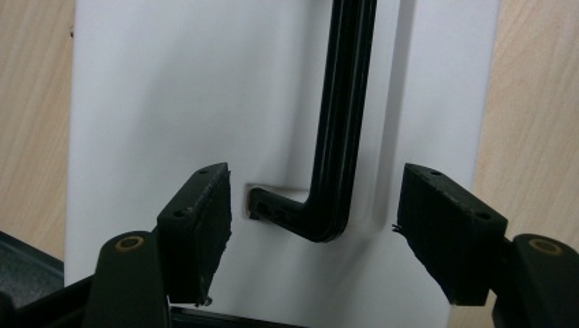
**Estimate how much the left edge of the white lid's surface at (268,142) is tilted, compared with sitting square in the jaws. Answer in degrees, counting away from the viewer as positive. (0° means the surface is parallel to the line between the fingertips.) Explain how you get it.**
Normal (right, down, forward): (-0.03, 0.08, -1.00)
Line between the fingertips: (1.00, 0.00, 0.00)
Result: 2

